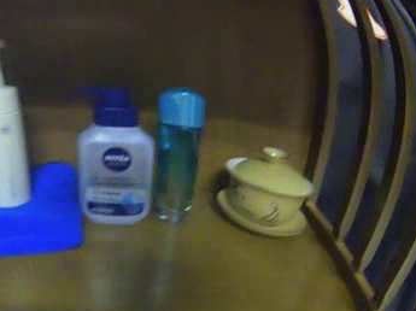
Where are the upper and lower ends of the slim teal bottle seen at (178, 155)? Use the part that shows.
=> (180, 87) and (170, 223)
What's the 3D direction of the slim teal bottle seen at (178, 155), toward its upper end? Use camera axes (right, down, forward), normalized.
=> (0.15, -0.92, -0.37)
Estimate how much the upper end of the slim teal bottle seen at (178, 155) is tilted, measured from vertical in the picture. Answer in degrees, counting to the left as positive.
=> -4
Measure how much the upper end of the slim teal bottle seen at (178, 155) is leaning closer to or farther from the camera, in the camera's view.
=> closer to the camera by 23 deg
